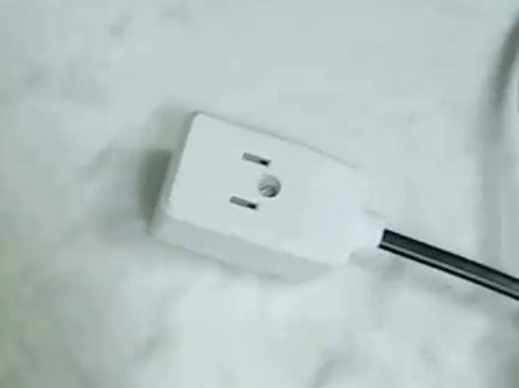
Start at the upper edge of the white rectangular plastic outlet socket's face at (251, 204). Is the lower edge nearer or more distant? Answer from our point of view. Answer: nearer
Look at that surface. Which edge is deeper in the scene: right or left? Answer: right
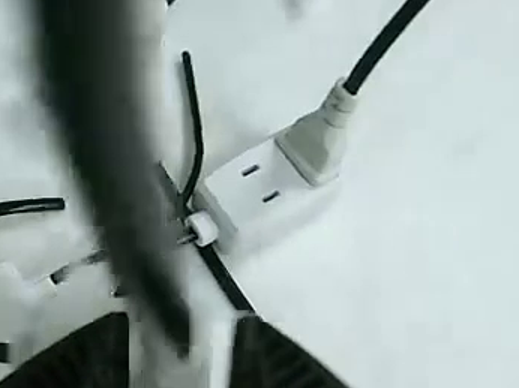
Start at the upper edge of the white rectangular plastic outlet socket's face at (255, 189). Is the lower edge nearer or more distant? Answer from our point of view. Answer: nearer
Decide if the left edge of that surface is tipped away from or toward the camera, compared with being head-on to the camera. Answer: toward
